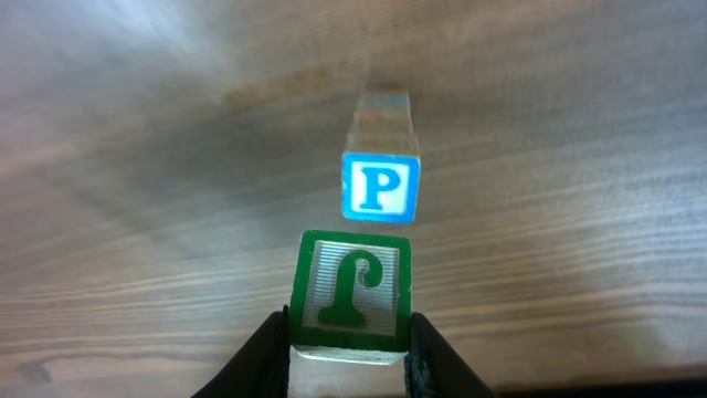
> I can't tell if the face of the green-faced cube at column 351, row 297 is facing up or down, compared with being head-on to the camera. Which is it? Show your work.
Normal (right, down, forward): x=0.01, y=-0.52, z=-0.86
Result: up
